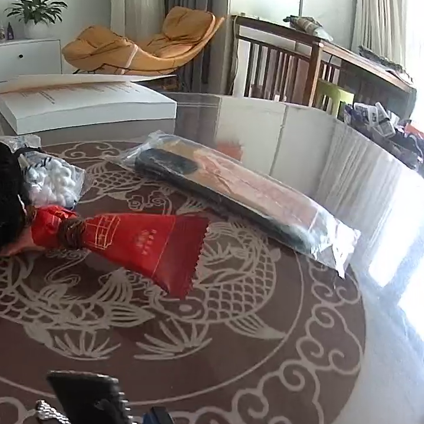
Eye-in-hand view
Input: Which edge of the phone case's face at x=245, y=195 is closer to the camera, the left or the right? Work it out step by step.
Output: Normal (right, down, forward): x=0.24, y=-0.84, z=-0.49
Result: the left edge
